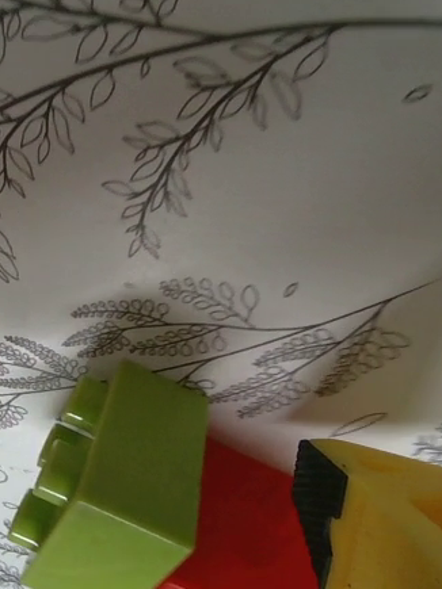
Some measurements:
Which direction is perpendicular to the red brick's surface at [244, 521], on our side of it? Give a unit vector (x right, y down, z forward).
(0.50, -0.59, -0.64)
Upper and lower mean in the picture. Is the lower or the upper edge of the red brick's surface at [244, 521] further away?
Upper
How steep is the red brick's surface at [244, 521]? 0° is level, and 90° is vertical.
79 degrees
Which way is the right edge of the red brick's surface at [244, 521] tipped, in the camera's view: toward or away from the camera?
Away
